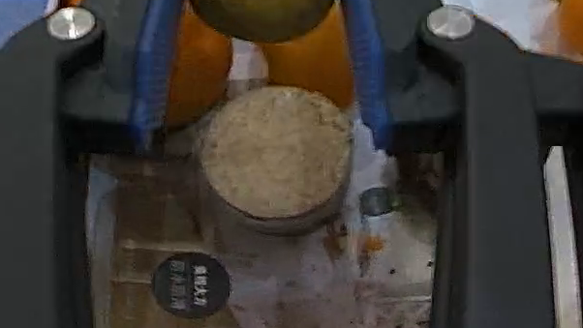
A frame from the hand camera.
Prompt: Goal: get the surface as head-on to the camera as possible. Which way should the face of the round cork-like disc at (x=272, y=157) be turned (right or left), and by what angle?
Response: Turn it 5 degrees right

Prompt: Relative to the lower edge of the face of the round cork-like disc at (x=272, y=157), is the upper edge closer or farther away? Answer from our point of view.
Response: Farther away

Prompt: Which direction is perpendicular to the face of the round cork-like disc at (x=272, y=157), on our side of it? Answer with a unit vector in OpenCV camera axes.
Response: x=-0.06, y=-0.16, z=-0.98

